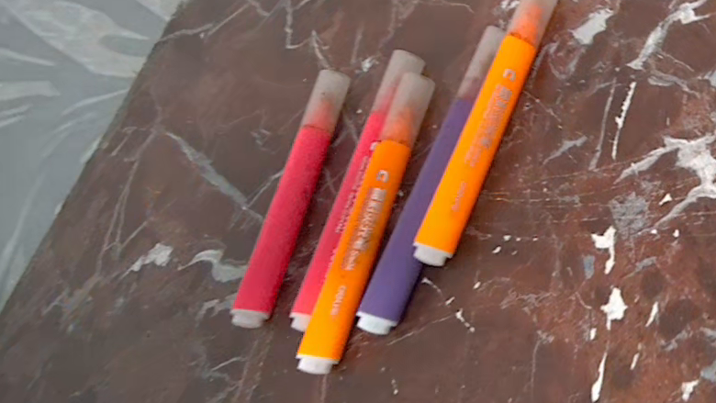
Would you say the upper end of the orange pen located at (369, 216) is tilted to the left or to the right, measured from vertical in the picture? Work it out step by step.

Ends: upper (418, 74); lower (314, 373)
Result: to the right

